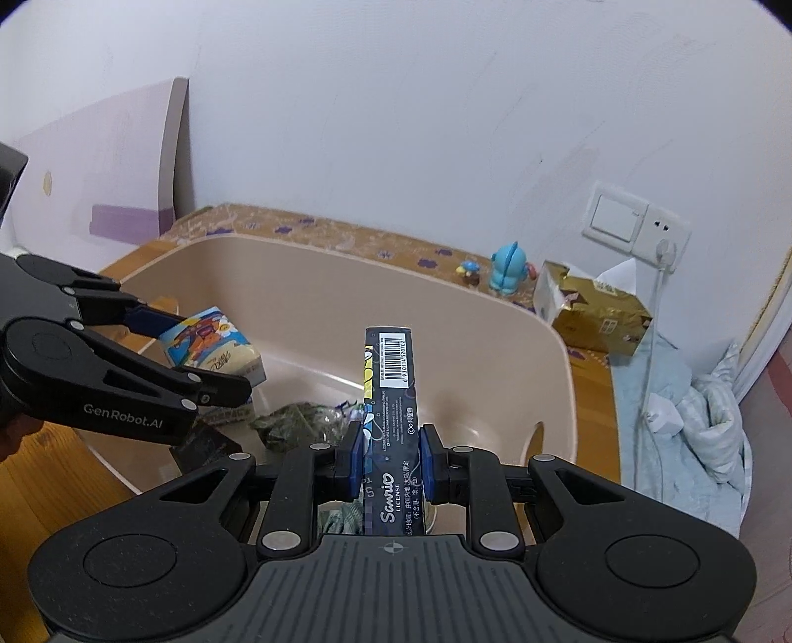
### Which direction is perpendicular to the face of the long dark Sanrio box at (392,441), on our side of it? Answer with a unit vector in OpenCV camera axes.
(0.06, -0.71, -0.71)

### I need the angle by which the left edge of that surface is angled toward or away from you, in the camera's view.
3° toward

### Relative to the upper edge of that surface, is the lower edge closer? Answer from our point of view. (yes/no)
yes

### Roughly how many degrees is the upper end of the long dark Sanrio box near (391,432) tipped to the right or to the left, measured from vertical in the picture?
0°

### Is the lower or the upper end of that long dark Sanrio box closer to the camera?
lower

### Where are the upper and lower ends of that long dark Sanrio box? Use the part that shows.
(390,327) and (392,536)

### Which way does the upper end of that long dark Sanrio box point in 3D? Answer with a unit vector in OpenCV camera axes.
(-0.02, -0.71, 0.71)

